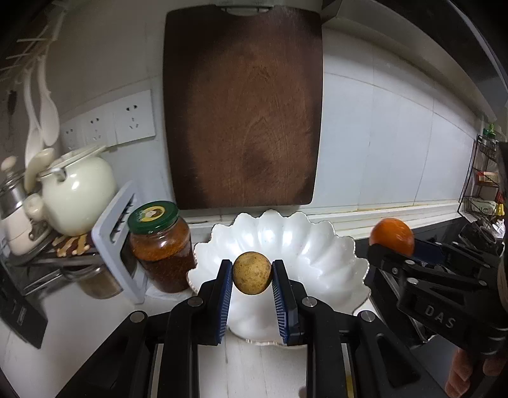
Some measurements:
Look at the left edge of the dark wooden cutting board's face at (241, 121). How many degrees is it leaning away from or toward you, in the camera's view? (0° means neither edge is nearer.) 3° toward
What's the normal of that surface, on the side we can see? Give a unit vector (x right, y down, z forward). [0.10, 0.44, -0.89]
